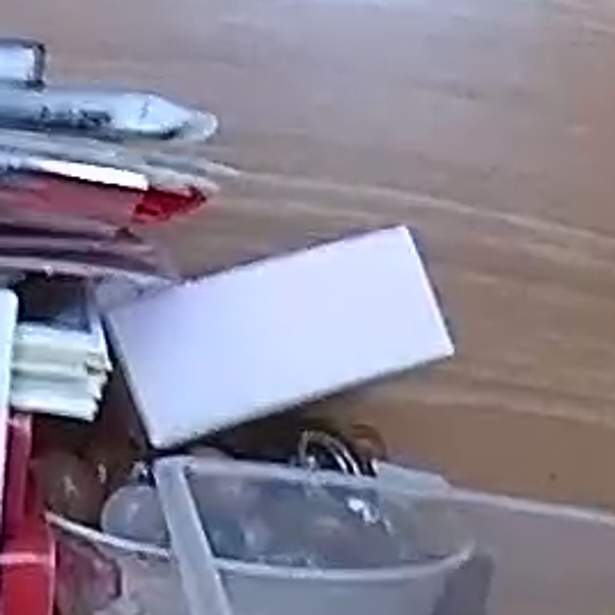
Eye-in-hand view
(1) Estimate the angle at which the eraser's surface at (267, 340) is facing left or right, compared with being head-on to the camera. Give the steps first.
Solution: Normal (right, down, forward): x=0.22, y=-0.13, z=-0.97
Result: right by 11 degrees
